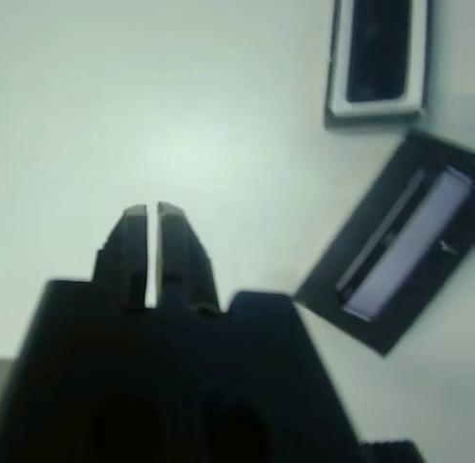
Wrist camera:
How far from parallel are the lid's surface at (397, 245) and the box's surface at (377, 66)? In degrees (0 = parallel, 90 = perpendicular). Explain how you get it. Normal (right, down, forward): (-0.28, -0.03, -0.96)
Other normal: (-0.23, -0.02, -0.97)
Result: 3°
